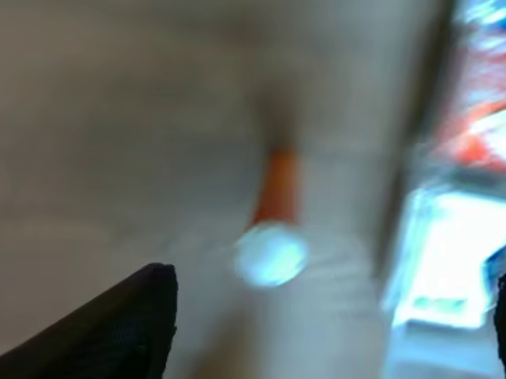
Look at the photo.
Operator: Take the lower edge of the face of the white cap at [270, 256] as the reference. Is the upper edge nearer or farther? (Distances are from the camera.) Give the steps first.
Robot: Normal (right, down, forward): x=-0.08, y=0.38, z=-0.92
Result: nearer
